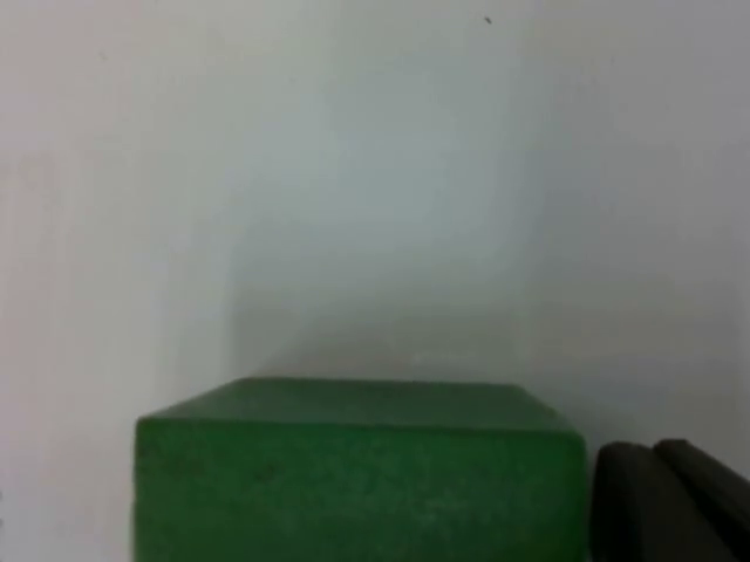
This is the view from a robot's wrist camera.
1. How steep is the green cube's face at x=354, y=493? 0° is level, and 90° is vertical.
3 degrees
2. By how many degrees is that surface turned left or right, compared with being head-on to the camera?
6 degrees left
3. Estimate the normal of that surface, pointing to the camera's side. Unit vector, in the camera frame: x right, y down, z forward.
[-0.07, -0.14, -0.99]
